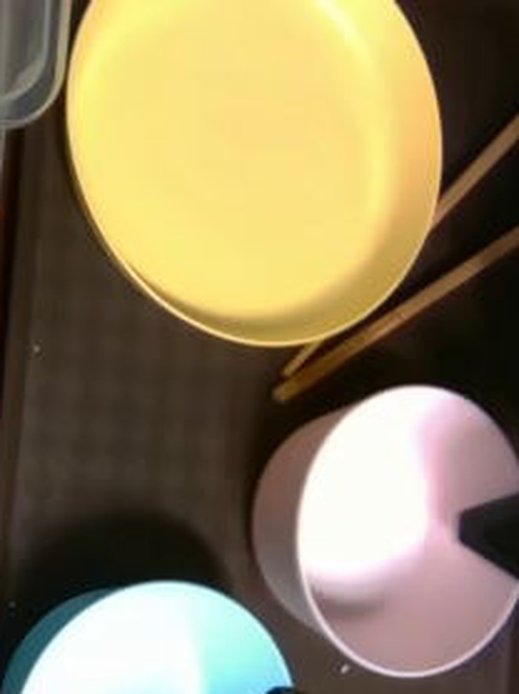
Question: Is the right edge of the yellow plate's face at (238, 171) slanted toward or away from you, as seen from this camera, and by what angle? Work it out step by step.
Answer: Normal (right, down, forward): x=0.59, y=-0.11, z=-0.80
Result: 36 degrees away.

